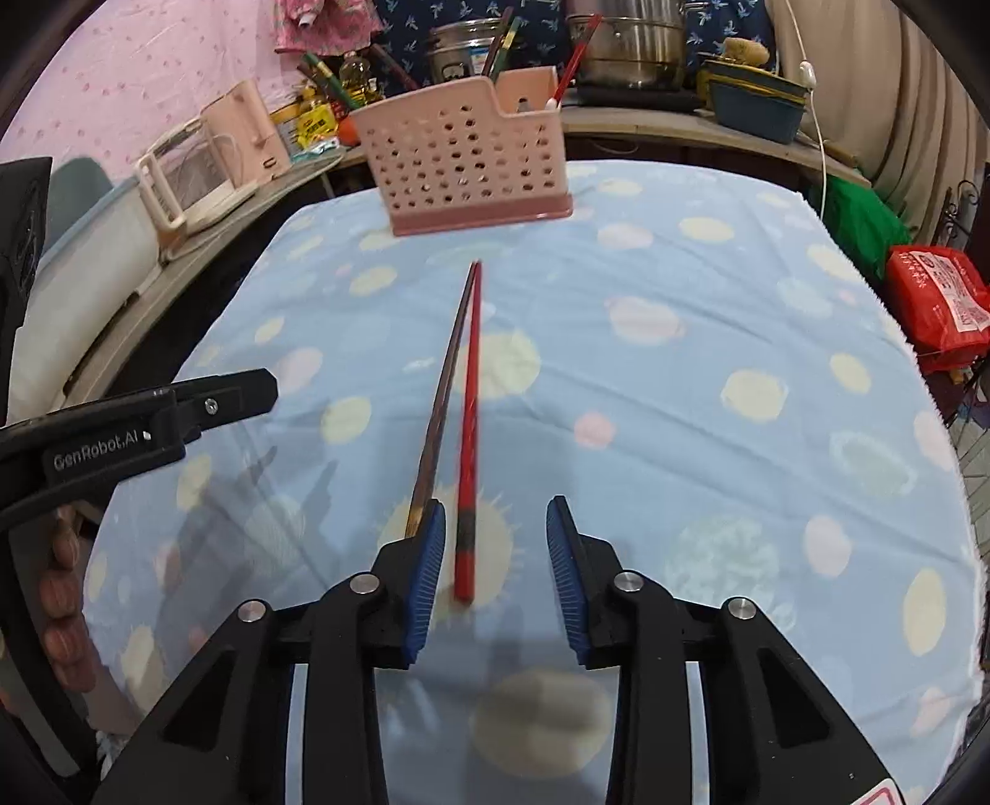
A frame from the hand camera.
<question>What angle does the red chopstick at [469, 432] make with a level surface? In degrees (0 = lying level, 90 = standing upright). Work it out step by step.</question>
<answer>Ends: lower [464, 604]; upper [479, 261]
Axis, upper to lower (right, down, forward): (0.00, 0.77, -0.63)
Up: (-0.18, -0.62, -0.77)
Result: 1 deg</answer>
